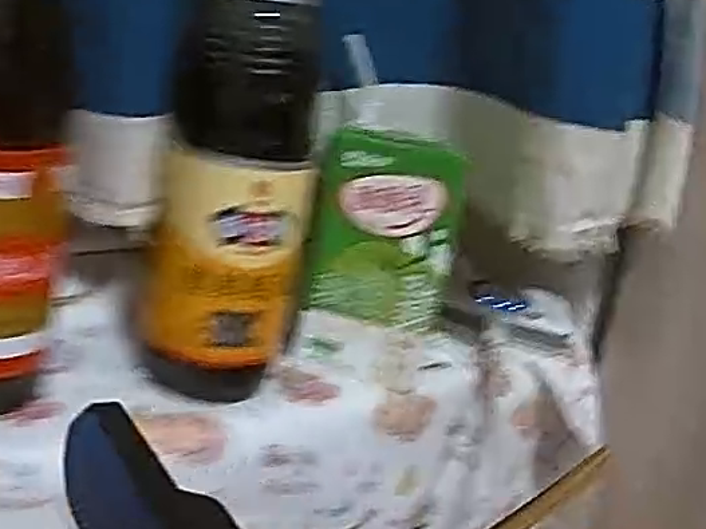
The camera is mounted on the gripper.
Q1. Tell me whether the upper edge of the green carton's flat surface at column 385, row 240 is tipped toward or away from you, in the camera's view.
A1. toward me

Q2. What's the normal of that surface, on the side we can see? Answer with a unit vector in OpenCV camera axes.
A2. [-0.05, 0.28, -0.96]

